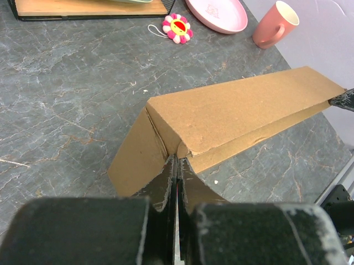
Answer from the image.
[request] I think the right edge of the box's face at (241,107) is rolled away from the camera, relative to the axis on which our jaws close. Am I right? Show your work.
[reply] Normal (right, down, forward): [0.25, -0.68, -0.69]
Line between the fingertips: [1.00, -0.01, -0.02]
Result: yes
